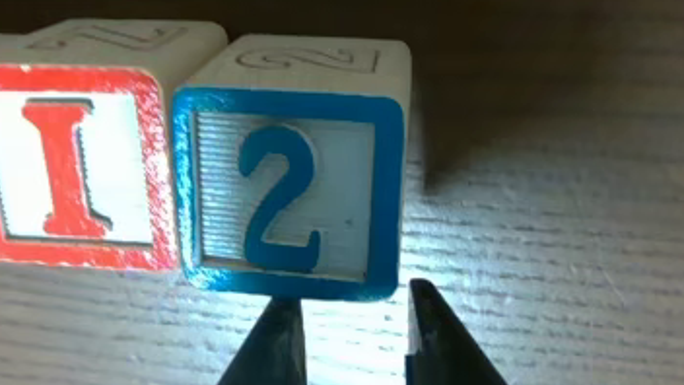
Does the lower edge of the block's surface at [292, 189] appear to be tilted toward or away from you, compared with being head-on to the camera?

Away

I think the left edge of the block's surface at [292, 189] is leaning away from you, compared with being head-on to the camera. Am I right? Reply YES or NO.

YES

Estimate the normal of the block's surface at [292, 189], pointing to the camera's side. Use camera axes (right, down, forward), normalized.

(-0.13, 0.42, -0.90)

